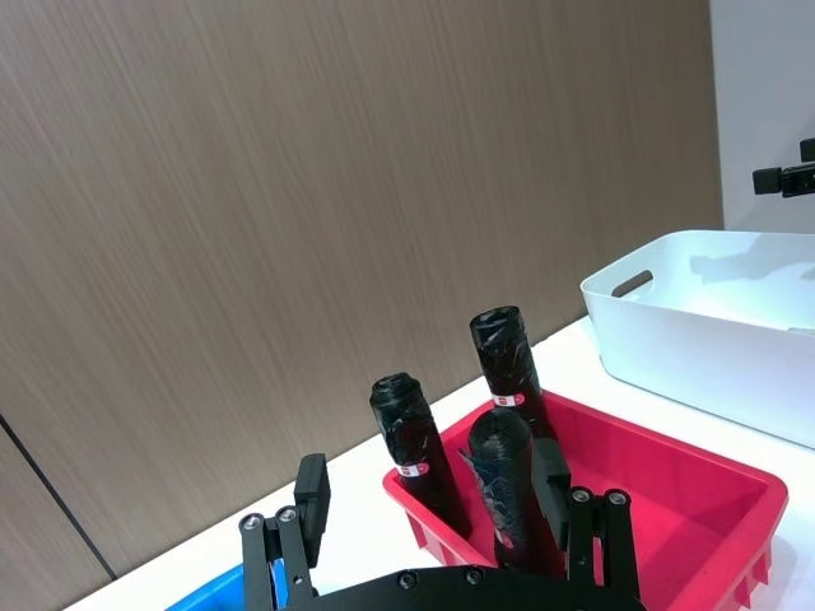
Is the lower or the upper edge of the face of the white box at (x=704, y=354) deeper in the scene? The lower edge
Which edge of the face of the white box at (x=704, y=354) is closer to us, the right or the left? The right edge
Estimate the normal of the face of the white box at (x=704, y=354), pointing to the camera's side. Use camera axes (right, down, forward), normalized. x=-0.82, y=0.47, z=-0.34
